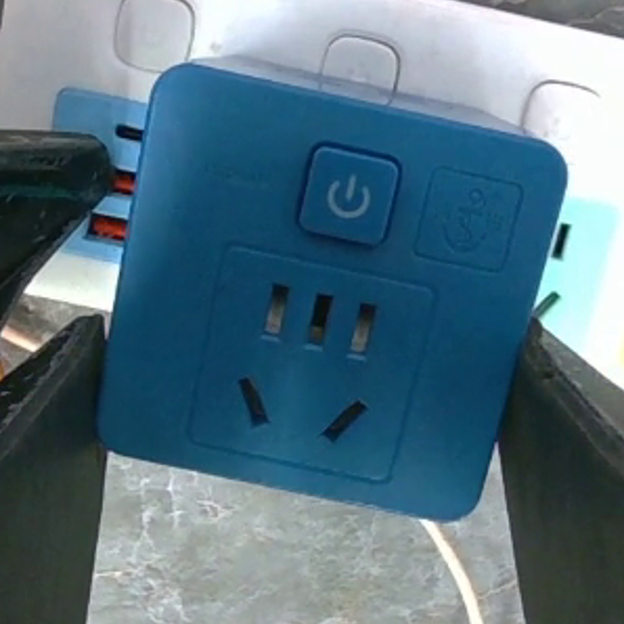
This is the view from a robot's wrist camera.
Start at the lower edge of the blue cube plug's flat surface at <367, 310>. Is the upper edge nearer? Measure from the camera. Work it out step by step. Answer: Normal (right, down, forward): [-0.02, 0.27, -0.96]
Result: Yes.
